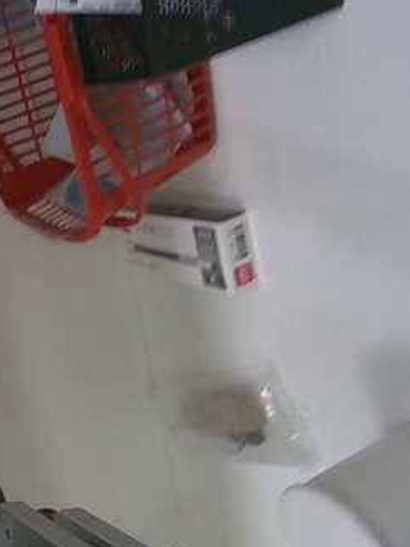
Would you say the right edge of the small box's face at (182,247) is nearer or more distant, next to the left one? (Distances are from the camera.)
nearer
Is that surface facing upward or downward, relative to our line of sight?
downward
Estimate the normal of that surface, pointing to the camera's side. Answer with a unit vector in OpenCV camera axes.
x=-0.78, y=0.36, z=-0.52
